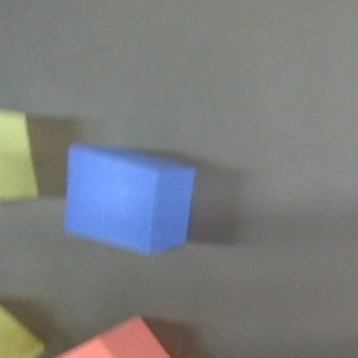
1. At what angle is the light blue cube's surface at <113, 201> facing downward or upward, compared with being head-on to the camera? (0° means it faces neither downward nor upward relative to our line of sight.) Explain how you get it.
Normal (right, down, forward): x=-0.37, y=0.07, z=-0.93
Result: 7° down.
